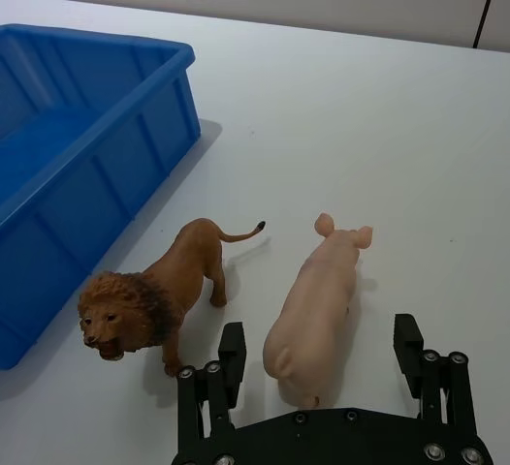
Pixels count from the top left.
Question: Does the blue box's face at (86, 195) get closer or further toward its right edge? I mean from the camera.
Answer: further

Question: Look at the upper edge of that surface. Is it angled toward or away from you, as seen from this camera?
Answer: toward me

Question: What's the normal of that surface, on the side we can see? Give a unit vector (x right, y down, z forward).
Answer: [0.93, 0.26, -0.26]

